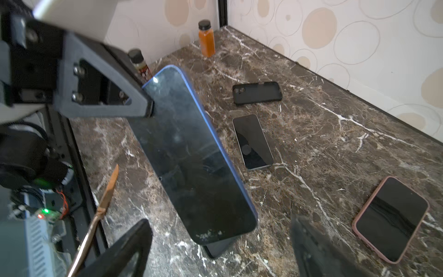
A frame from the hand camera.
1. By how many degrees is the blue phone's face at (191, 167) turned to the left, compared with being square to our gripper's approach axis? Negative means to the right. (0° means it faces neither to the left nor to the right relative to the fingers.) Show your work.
Normal (right, down, forward): (-0.27, 0.20, -0.94)
Fingers: (-0.01, -0.46, 0.89)
Result: 17
